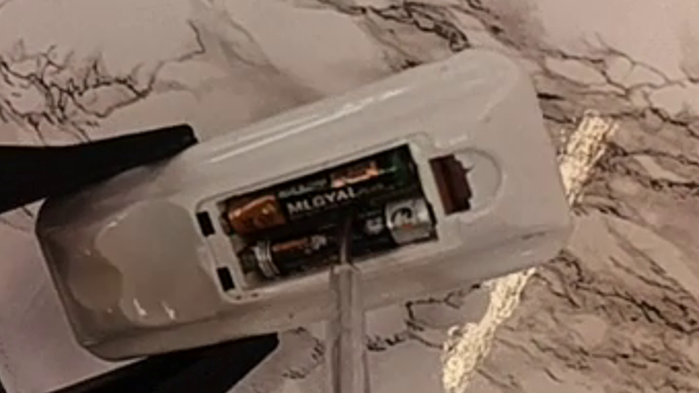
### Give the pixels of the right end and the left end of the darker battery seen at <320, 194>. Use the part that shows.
<415, 165> and <224, 222>

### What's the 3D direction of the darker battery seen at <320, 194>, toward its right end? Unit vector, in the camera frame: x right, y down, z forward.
[0.91, -0.27, -0.32]

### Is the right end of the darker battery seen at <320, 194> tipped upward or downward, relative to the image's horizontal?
Up.

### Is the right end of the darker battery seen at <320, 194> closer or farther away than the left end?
Closer.

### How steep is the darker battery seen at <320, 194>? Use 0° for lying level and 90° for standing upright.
17 deg.

